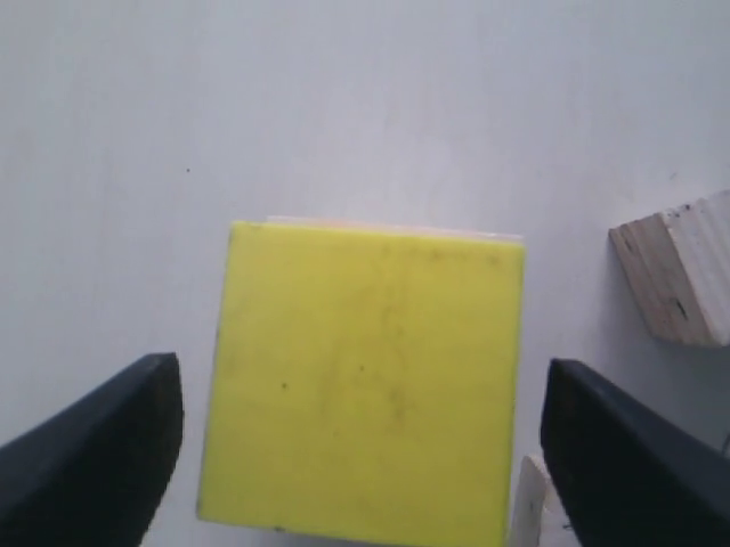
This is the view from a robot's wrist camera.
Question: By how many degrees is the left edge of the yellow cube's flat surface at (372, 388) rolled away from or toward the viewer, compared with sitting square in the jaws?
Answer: 5° away.

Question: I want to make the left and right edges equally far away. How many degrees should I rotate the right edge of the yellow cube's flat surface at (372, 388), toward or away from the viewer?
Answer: Turn it 4° away from the viewer.

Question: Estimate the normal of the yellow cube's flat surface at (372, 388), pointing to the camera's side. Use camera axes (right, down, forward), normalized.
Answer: [-0.08, -0.05, -1.00]

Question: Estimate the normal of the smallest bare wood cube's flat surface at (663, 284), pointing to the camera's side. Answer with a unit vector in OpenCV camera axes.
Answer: [-0.95, 0.31, 0.03]

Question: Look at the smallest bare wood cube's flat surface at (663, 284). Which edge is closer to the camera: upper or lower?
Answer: Upper.

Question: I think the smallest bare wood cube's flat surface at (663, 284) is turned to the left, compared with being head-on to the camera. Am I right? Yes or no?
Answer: Yes.

